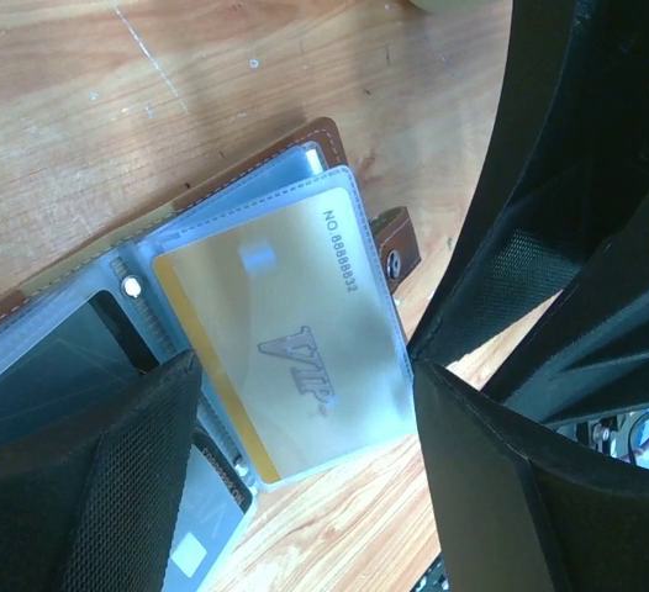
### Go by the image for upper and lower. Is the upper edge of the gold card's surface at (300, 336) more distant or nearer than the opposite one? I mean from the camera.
Nearer.

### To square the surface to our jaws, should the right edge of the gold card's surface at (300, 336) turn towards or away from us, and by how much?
Turn it towards us by 8 deg.

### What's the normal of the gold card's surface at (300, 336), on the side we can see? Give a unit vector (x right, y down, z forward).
[0.15, 0.33, -0.93]

